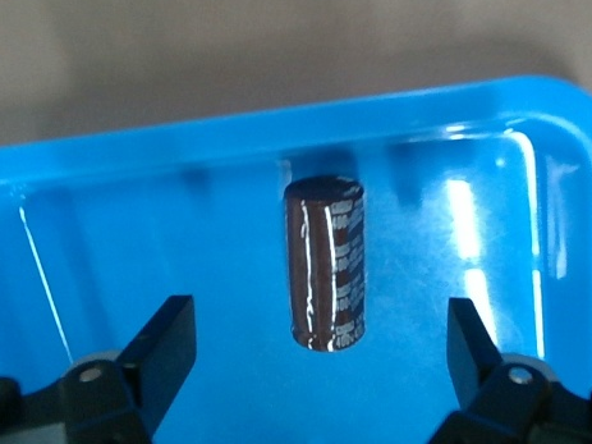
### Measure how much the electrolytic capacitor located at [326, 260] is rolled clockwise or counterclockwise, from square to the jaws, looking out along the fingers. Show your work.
Ends: lower [330, 352]; upper [323, 175]
Axis, upper to lower (right, down, forward): x=0.06, y=0.91, z=0.41
Fingers: x=0.11, y=-0.24, z=0.96
Result: 0 degrees

